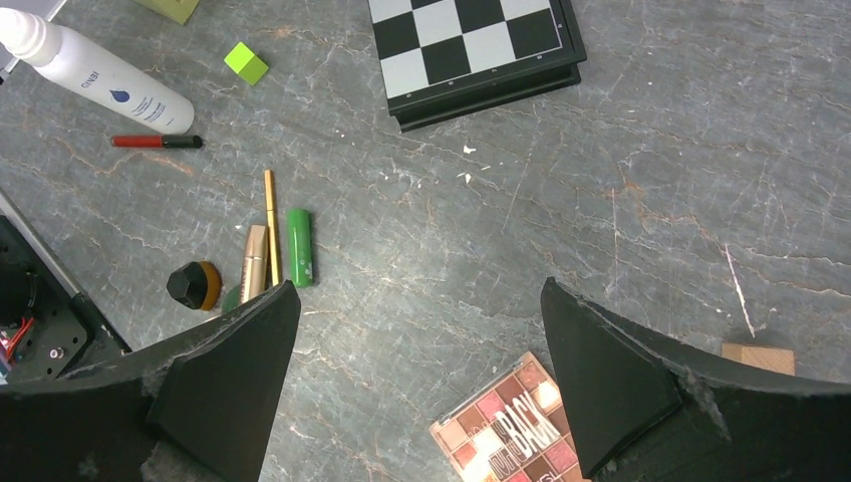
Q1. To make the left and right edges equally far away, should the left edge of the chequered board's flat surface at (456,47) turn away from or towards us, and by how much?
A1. Turn it towards us by 10 degrees.

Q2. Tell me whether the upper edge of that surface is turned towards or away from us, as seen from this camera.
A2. Away.

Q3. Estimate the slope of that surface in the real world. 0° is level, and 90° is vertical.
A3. 0 degrees.

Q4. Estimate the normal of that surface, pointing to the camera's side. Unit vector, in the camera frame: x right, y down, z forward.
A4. (-0.21, -0.14, -0.97)

